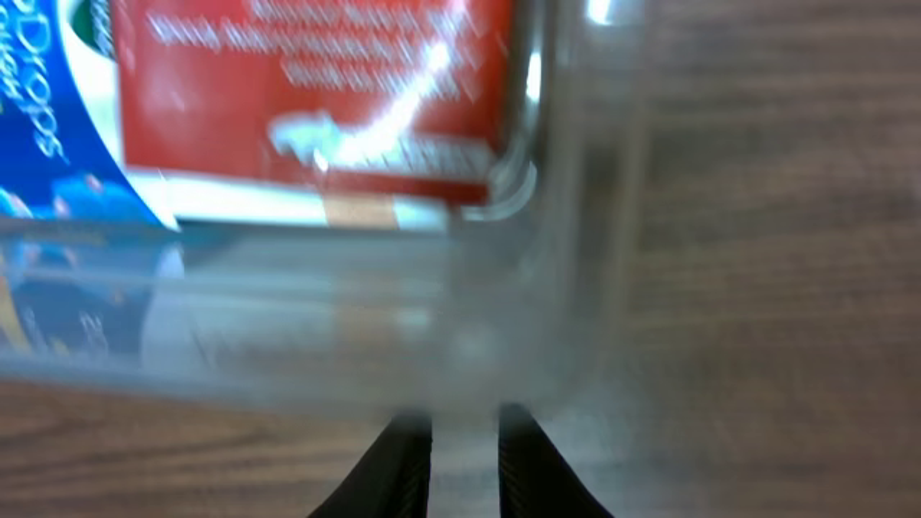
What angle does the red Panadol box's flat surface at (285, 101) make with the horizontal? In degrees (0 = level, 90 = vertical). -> 3 deg
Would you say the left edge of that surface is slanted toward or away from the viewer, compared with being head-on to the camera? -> away from the viewer
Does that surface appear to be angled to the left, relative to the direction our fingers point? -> yes
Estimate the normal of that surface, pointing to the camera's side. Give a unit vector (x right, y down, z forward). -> [-0.16, 0.29, -0.94]
